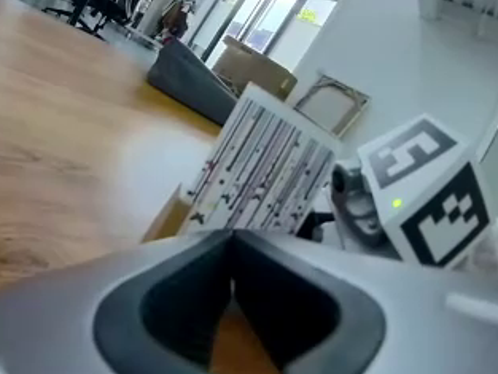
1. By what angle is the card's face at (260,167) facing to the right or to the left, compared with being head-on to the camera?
right by 6 deg
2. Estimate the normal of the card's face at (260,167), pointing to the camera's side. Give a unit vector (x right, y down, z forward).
x=0.05, y=0.21, z=-0.98
